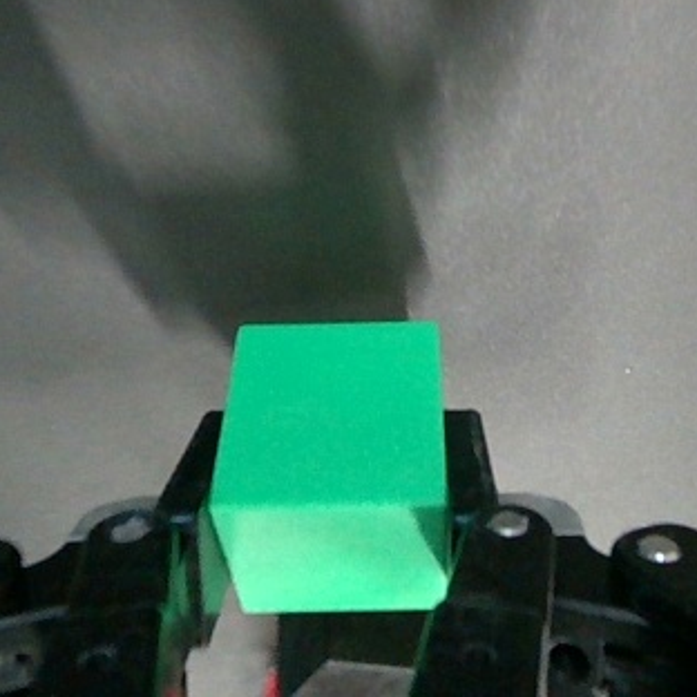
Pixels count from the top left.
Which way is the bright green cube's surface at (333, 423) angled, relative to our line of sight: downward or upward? Upward
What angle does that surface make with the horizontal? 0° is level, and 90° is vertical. 87°
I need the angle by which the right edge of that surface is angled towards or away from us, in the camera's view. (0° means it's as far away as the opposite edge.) 4° towards us
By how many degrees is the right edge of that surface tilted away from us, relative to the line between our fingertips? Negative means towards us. 1
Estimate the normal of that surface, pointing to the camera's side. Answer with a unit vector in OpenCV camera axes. x=-0.04, y=-0.64, z=-0.76
